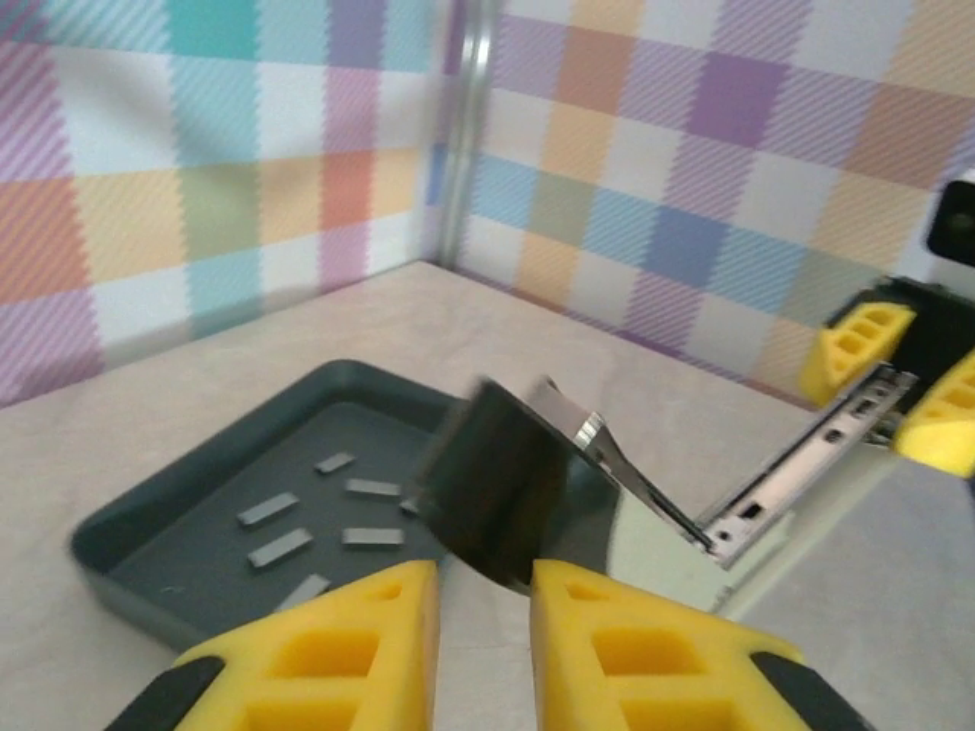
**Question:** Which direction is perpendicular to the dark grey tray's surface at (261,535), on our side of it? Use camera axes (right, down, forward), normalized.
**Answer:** [0.17, -0.86, -0.47]

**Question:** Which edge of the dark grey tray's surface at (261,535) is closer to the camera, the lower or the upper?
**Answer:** the lower edge

